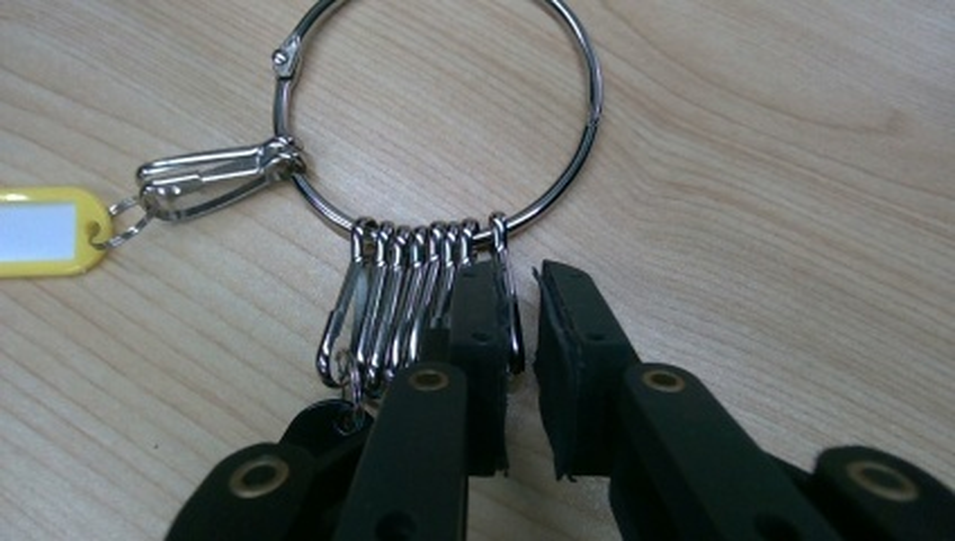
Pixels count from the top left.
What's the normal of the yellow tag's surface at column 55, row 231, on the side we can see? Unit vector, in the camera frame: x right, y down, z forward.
x=-0.05, y=-0.14, z=-0.99
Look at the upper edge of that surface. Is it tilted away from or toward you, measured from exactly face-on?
away
